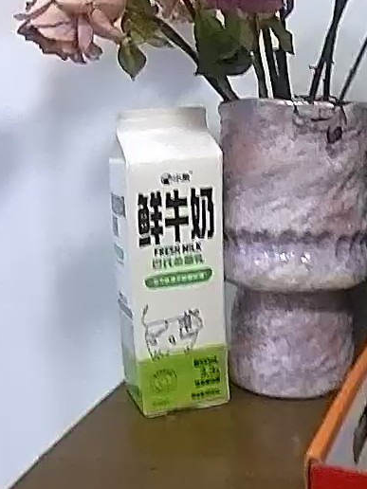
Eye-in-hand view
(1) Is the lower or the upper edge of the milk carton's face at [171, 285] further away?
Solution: The lower edge.
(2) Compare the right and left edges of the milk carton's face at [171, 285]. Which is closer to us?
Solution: The left edge.
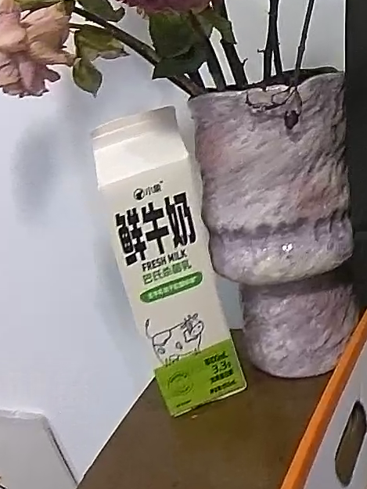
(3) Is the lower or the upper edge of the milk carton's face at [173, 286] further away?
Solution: The lower edge.
